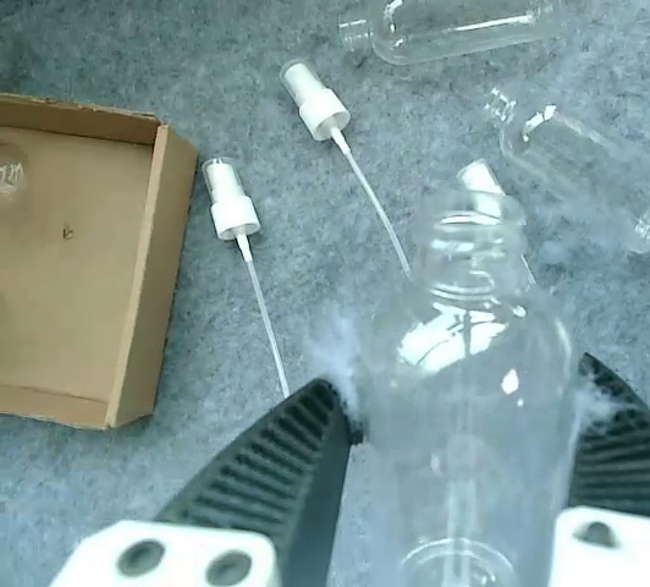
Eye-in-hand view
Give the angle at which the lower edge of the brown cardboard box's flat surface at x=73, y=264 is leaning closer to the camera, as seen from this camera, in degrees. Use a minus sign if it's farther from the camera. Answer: 7
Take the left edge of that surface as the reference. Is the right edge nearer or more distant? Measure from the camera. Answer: nearer
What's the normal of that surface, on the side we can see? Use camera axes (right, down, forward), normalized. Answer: x=-0.19, y=-0.05, z=-0.98
